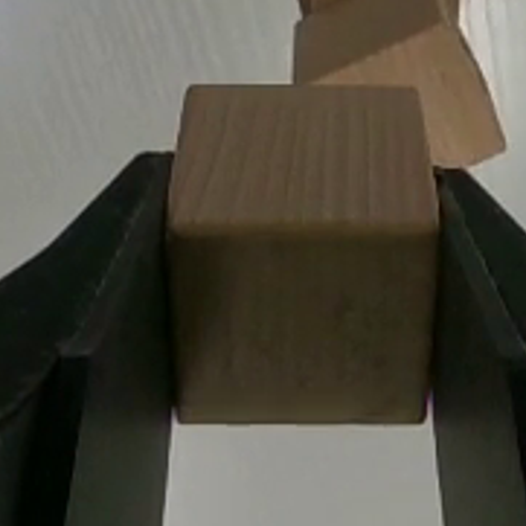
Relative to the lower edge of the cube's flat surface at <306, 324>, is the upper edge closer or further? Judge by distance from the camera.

closer

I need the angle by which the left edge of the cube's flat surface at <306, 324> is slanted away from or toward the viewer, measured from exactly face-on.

0 degrees

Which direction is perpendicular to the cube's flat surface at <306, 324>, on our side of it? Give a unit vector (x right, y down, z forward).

[-0.04, 0.61, -0.79]

